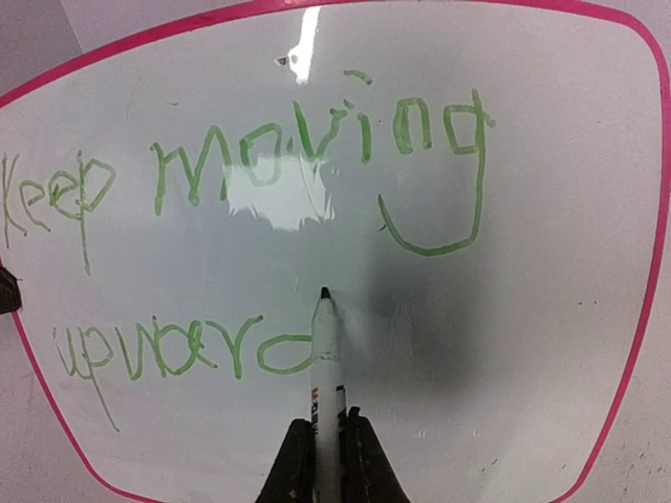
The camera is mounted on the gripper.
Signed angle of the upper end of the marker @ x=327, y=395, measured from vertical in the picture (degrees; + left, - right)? 2
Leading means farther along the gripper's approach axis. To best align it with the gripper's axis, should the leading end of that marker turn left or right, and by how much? Turn it right by 1°.
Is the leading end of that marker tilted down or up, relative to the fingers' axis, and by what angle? Up by 1°.
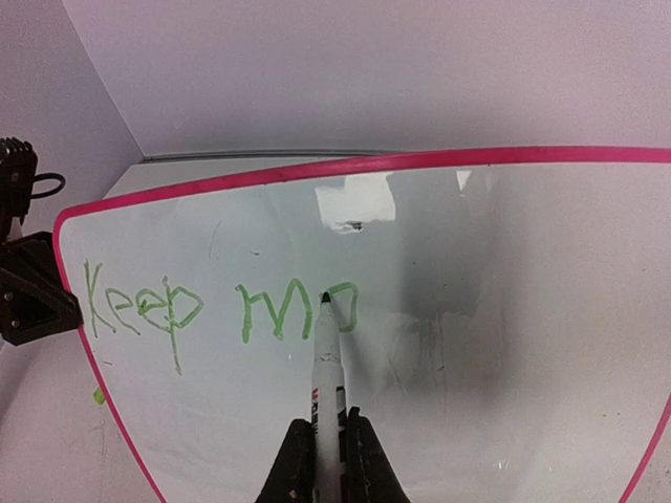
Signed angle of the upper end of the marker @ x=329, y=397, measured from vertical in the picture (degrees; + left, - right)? 2
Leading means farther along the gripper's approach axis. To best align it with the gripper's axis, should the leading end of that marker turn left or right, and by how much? Turn it right by 1°.
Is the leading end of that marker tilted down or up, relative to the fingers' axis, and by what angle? Down by 5°.
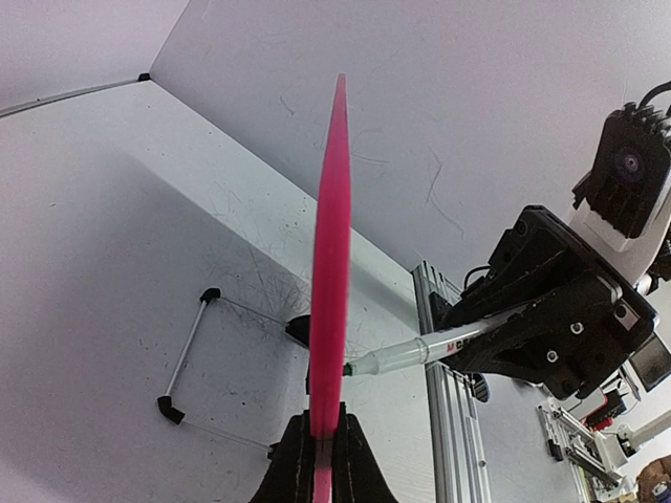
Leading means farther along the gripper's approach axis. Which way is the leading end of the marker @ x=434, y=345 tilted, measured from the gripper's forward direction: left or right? Right.
